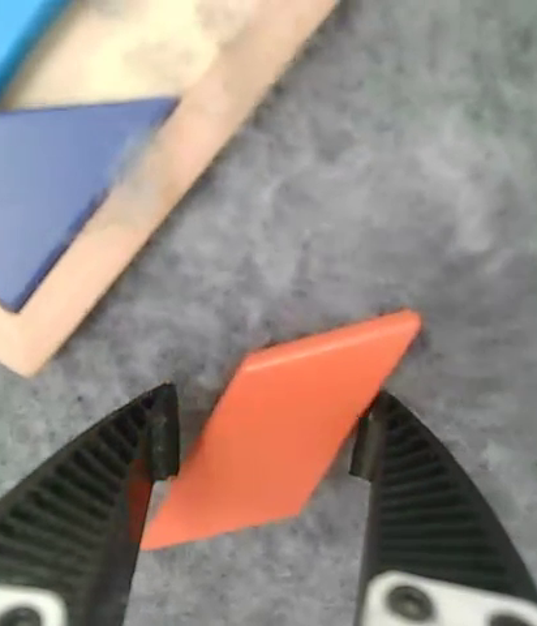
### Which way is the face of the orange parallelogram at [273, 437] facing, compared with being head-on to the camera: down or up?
Down.

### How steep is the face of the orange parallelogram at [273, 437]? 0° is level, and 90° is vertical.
5 deg.

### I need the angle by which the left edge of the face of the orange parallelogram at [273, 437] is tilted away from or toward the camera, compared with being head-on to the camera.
Toward the camera by 6 deg.

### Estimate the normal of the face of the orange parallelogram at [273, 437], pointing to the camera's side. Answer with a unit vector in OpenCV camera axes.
x=0.09, y=0.39, z=-0.92

